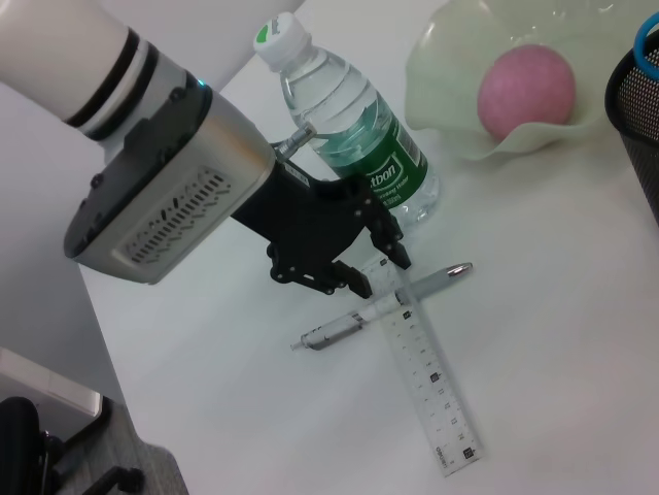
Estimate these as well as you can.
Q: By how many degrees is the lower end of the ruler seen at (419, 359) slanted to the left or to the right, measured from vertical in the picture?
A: 20 deg right
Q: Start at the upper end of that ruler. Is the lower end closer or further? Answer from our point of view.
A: closer
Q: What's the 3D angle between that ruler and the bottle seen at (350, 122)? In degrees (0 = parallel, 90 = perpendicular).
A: 80 deg
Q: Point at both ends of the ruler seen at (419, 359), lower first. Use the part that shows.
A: (460, 471) and (383, 257)
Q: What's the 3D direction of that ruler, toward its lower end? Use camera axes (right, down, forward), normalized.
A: [0.18, 0.65, -0.74]
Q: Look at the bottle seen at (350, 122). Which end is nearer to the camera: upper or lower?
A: upper
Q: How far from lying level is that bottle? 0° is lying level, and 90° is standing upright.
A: 79 deg
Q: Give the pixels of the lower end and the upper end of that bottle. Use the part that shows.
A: (431, 213) and (265, 24)
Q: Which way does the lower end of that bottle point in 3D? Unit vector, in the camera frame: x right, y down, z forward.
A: [0.64, 0.61, 0.46]
